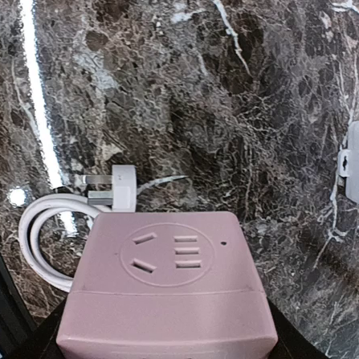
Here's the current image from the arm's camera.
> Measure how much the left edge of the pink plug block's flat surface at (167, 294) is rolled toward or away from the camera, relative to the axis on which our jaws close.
0 deg.
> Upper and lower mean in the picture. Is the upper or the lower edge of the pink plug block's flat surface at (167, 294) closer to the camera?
Lower.
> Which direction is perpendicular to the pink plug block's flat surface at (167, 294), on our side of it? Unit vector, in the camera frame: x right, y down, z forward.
(0.01, -0.88, -0.47)
